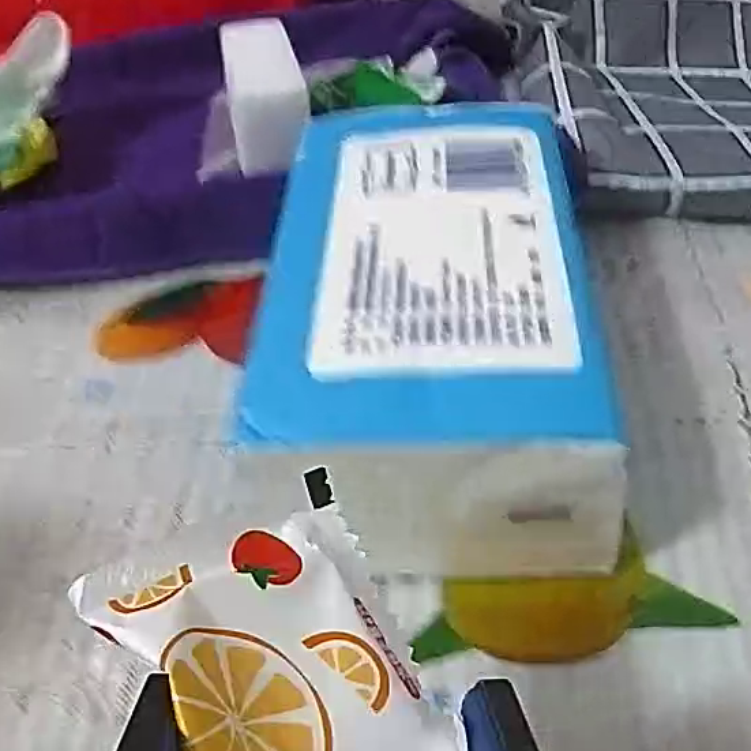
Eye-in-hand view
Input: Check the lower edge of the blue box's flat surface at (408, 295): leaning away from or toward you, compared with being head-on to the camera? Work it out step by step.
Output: Normal (right, down, forward): x=-0.12, y=-0.70, z=-0.70
Result: Toward me
